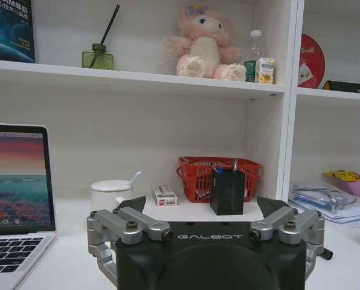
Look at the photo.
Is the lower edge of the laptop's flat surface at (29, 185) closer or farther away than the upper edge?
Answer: farther away
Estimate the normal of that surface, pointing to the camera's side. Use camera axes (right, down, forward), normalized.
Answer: (0.14, 0.27, -0.95)
